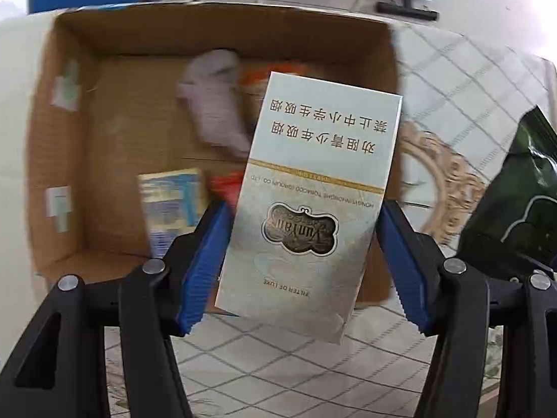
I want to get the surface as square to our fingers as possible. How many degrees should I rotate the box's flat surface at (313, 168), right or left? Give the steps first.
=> Normal (right, down, forward): (-0.14, 0.17, -0.98)
Fingers: (0.06, -0.52, 0.85)
Result: turn it right by 5°
